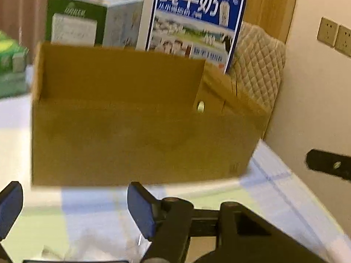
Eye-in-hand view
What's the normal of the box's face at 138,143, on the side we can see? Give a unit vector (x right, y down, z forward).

[0.38, 0.59, -0.71]

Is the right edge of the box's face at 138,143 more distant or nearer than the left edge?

More distant

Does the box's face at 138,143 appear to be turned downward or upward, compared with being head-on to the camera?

Downward

